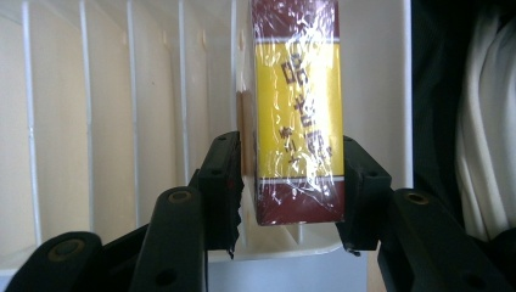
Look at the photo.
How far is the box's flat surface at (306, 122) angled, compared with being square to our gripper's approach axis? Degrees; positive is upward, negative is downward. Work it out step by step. Normal (right, down, forward): (0.09, 0.03, -1.00)
Fingers: (0.00, -0.30, 0.95)
Result: 16
